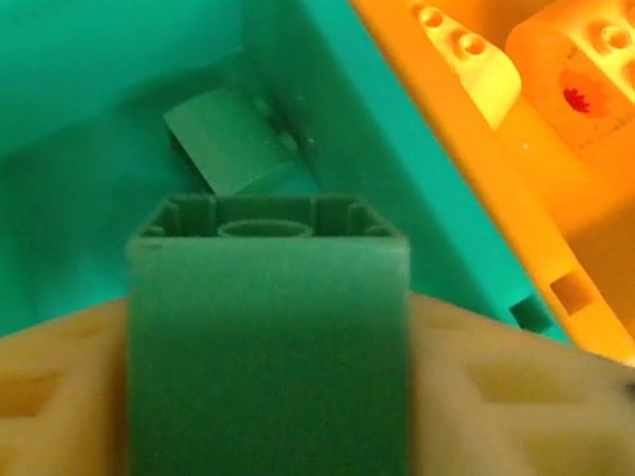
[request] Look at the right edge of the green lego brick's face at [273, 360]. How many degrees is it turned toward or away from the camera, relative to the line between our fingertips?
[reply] Away by 2°.
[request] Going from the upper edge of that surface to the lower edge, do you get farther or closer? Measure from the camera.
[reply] Farther.
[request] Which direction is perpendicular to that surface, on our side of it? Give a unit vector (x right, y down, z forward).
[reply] x=0.14, y=0.26, z=-0.96
